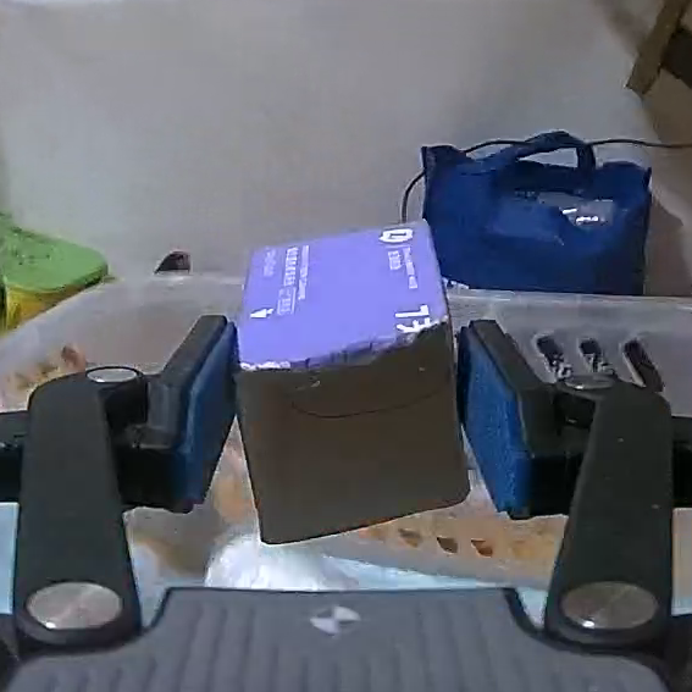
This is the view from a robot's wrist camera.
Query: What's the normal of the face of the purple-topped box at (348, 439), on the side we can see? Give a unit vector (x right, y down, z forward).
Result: x=0.03, y=0.33, z=-0.94
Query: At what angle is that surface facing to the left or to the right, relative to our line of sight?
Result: Right by 2°
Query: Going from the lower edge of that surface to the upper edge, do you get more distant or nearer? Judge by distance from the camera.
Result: Nearer
